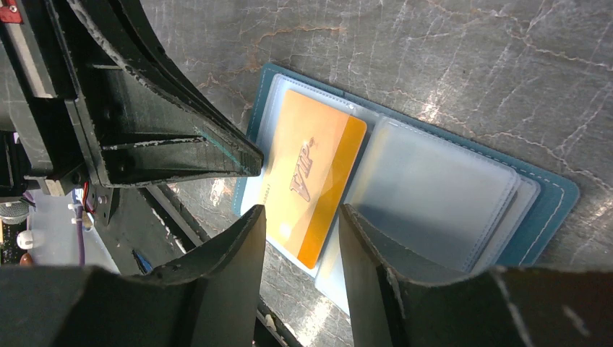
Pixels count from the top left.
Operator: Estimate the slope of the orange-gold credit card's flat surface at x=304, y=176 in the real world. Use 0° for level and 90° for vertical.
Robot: 1°
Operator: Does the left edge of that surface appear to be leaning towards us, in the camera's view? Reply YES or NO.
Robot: NO
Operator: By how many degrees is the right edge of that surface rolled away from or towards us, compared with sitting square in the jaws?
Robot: towards by 39°
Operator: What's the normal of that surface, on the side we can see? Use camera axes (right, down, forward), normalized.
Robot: x=-0.64, y=0.07, z=-0.77
